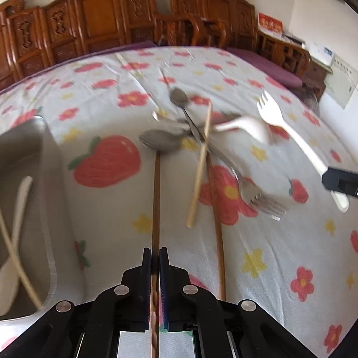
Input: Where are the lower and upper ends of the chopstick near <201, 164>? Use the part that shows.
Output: <188, 227> and <210, 101>
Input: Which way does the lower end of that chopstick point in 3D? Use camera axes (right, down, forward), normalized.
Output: (-0.21, 0.78, -0.59)
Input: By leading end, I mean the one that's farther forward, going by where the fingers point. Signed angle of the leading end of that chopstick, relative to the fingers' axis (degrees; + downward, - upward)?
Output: -48
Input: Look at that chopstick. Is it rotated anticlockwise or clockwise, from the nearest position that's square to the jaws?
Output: clockwise
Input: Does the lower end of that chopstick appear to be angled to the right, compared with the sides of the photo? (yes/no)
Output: no
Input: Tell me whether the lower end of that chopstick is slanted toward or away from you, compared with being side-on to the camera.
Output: toward
